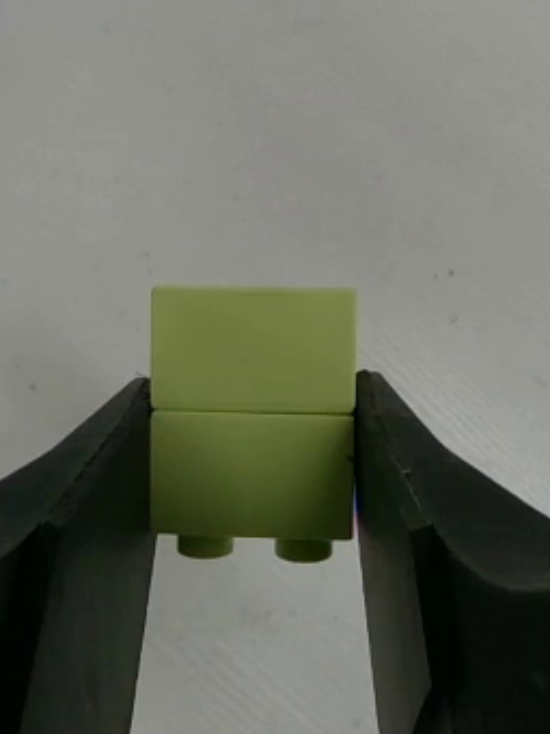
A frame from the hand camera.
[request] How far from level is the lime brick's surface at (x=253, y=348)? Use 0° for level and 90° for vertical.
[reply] 15 degrees
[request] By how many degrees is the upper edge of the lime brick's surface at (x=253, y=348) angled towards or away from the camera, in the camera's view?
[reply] 4 degrees towards the camera
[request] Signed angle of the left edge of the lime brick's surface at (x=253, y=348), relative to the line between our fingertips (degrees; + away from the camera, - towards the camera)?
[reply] 2
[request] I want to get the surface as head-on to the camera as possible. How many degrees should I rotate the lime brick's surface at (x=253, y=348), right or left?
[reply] turn it 5 degrees right
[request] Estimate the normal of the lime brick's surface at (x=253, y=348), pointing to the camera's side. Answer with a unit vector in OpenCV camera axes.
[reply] x=-0.07, y=0.09, z=-0.99
